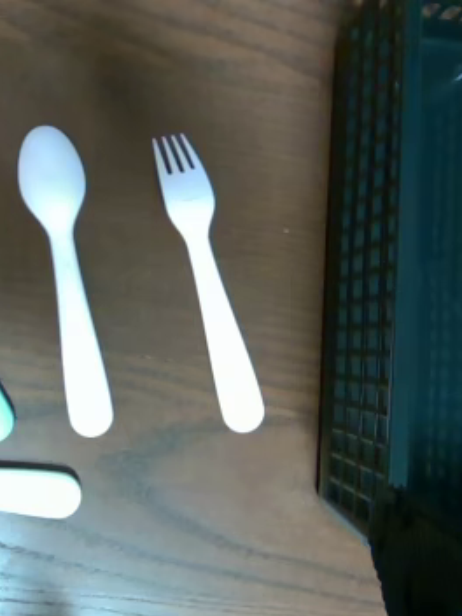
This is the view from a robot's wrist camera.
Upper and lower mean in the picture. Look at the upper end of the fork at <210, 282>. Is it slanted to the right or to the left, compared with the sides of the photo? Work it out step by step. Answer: Ends: upper <172, 133>; lower <247, 431>
Result: left
